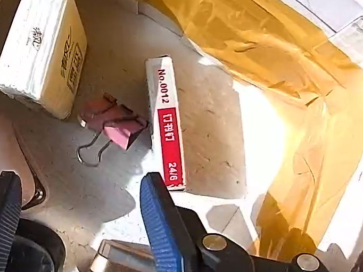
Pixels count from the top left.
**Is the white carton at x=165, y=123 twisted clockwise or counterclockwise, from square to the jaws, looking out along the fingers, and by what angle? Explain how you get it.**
Ends: upper x=155, y=57; lower x=173, y=190
Axis, lower to upper (right, down, forward): x=-0.14, y=-0.99, z=0.08
Fingers: x=-0.29, y=-0.37, z=0.88
Result: CCW by 6°

